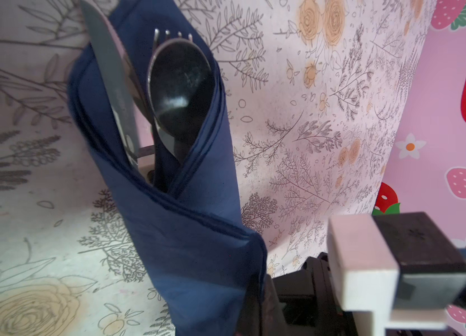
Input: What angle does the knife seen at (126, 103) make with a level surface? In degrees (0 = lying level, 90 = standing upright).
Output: 2°.
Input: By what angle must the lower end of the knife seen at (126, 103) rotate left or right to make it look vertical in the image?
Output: Turn it 17° left.
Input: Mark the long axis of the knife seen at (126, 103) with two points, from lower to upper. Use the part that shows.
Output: (148, 179) and (95, 0)
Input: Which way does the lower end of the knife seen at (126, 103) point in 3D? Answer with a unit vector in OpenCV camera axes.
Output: (0.10, 0.93, 0.36)
